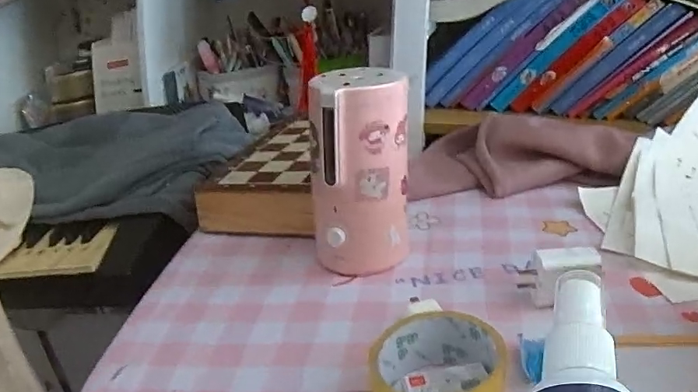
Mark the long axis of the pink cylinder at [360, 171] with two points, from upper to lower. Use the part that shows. [364, 67] and [360, 275]
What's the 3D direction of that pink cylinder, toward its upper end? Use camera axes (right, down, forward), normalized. x=-0.02, y=-0.92, z=-0.39
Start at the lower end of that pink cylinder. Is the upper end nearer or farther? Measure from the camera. Nearer.
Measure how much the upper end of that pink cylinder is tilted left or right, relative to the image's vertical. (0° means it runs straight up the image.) 1° right.
